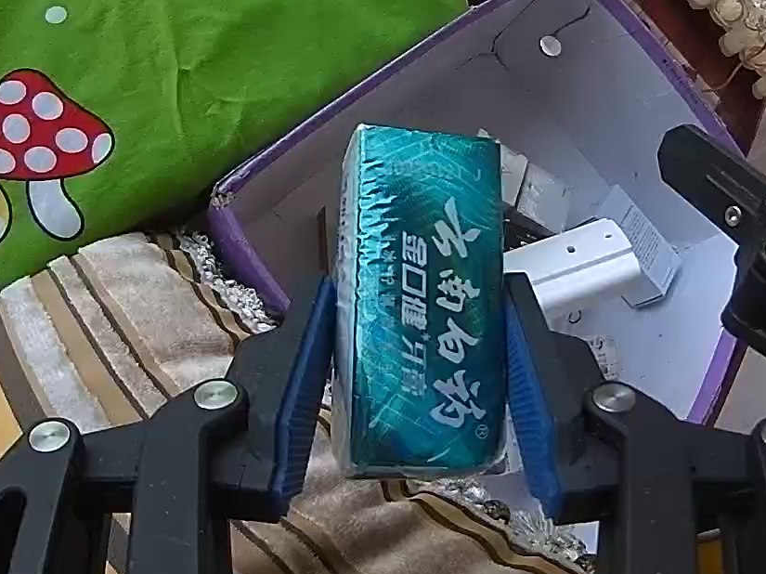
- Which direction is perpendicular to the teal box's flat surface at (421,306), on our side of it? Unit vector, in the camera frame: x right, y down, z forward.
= (0.12, -0.17, -0.98)
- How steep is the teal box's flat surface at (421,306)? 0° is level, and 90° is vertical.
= 15 degrees
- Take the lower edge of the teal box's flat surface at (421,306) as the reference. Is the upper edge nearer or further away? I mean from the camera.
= further away
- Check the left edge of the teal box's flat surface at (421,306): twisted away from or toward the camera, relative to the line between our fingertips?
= toward
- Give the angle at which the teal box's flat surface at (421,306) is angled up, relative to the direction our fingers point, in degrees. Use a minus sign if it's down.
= 40
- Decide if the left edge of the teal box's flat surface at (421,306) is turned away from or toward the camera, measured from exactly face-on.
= toward
